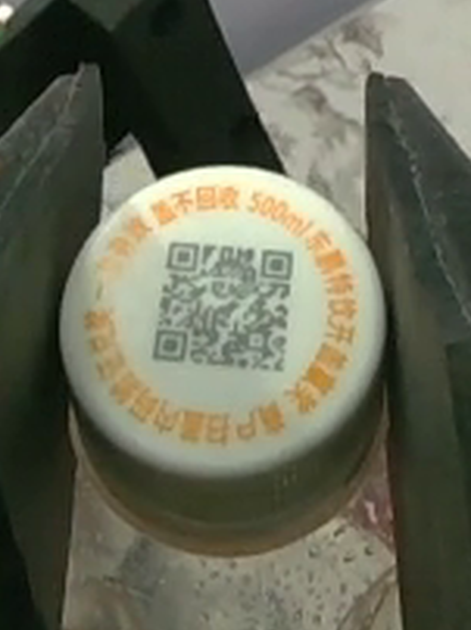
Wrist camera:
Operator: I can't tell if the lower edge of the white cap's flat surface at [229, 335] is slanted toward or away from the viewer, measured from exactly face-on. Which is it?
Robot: Toward the viewer.
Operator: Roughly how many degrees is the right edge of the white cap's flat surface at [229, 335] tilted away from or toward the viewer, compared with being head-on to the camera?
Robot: Toward the viewer by 3°.
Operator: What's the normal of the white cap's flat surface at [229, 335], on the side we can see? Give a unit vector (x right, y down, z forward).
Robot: (-0.05, -0.35, -0.93)
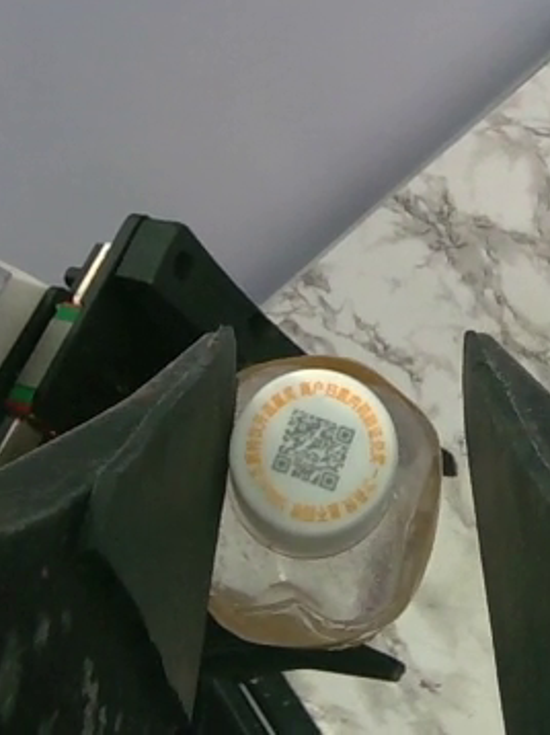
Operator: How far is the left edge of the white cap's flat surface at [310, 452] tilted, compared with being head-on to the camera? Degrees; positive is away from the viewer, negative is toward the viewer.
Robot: 3
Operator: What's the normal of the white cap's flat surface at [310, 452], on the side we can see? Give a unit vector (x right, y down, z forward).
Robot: (-0.09, -0.19, -0.98)
